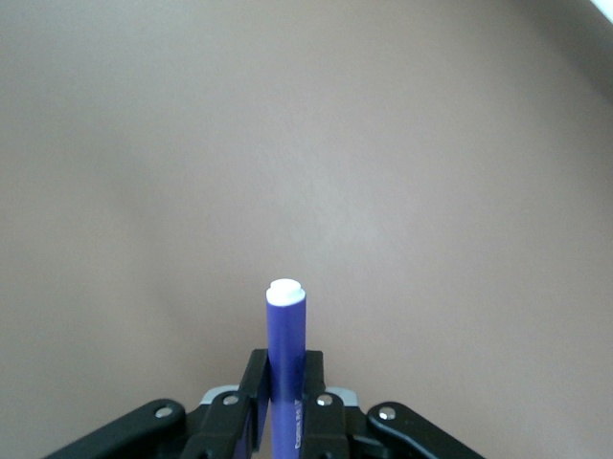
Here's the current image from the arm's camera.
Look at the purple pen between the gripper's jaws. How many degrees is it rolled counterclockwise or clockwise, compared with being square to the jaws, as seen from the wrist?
clockwise by 3 degrees
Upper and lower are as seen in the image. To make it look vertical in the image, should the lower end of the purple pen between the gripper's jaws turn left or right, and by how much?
turn it right by 1 degree
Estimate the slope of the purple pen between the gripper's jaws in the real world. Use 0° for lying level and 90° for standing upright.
21 degrees
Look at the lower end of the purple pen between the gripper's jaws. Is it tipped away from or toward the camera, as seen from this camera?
away from the camera
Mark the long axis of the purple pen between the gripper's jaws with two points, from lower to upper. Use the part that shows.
(285, 458) and (287, 279)
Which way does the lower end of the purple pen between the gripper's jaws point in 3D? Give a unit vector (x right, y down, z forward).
[-0.03, 0.97, 0.25]
